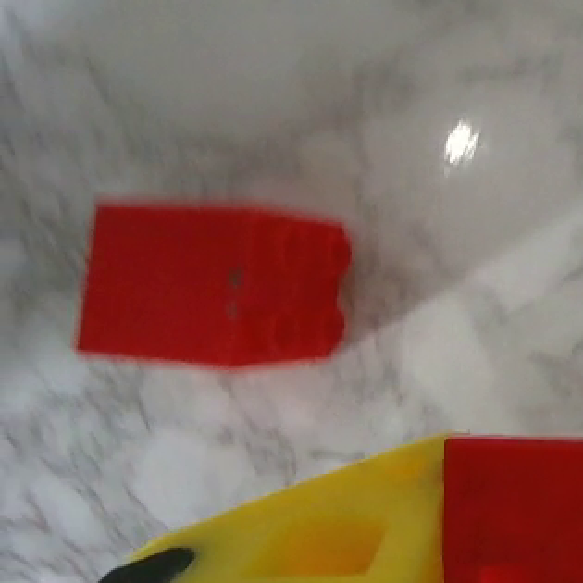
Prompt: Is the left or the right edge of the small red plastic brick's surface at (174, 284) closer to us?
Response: The right edge.

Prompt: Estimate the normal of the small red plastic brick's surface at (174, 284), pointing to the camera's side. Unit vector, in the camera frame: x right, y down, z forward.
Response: x=-0.59, y=-0.02, z=-0.81

